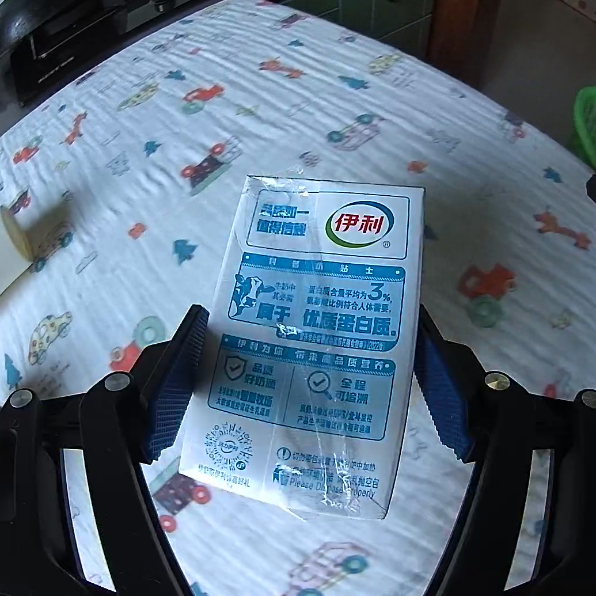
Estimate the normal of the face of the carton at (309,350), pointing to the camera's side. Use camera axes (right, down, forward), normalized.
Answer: x=-0.17, y=-0.24, z=-0.96
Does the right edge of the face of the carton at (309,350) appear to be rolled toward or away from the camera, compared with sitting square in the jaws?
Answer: toward
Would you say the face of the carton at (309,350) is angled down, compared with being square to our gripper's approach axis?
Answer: no
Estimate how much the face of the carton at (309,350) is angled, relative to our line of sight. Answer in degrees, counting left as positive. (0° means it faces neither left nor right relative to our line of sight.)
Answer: 8
